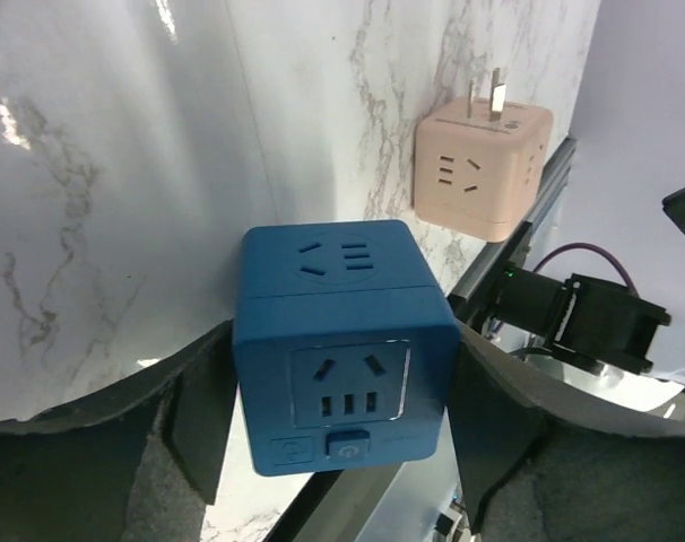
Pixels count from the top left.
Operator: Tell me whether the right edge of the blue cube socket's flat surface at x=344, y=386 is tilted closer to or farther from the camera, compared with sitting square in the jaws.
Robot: farther
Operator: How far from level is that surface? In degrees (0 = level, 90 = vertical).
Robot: 44 degrees
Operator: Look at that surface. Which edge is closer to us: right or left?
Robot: left
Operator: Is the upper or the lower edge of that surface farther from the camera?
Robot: lower
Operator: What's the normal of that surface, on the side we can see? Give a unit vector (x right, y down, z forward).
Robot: (0.16, 0.53, -0.83)
